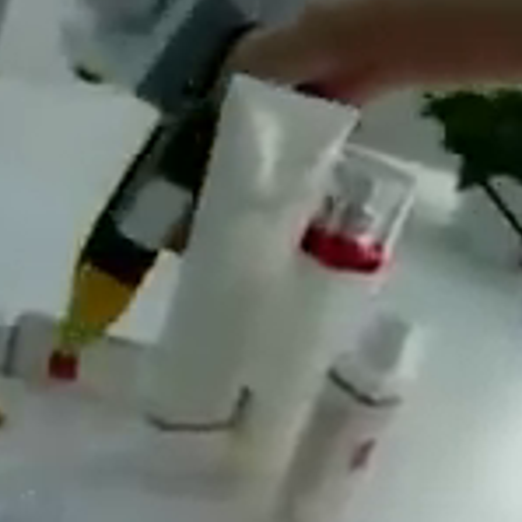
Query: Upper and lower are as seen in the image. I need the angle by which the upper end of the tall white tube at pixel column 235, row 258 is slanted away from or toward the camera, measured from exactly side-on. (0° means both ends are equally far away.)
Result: Toward by 18°.
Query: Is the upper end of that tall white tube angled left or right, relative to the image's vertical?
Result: Right.
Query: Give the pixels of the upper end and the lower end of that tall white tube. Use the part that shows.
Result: column 299, row 88 and column 173, row 430
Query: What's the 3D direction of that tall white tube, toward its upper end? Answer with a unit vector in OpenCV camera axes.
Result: x=0.34, y=-0.90, z=-0.29
